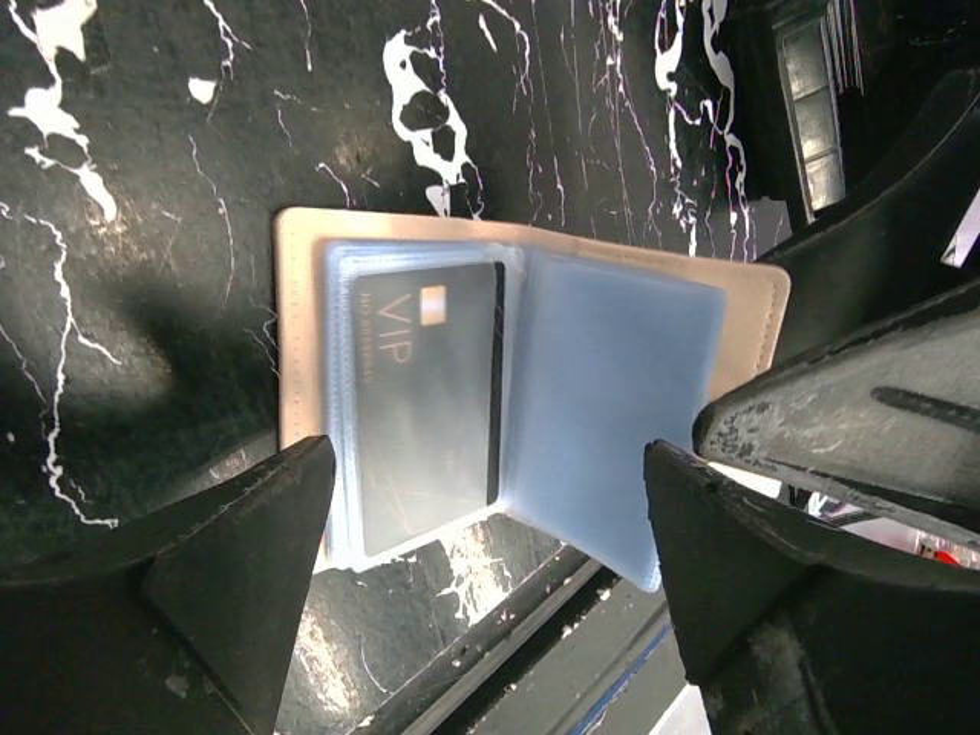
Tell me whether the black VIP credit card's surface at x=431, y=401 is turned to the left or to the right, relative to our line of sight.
to the right
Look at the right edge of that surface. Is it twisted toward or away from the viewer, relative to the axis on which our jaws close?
away from the viewer
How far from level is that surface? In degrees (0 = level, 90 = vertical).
2°
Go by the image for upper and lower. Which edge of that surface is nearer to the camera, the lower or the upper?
the upper edge
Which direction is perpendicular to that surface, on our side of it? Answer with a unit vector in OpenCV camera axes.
[0.64, 0.20, -0.74]
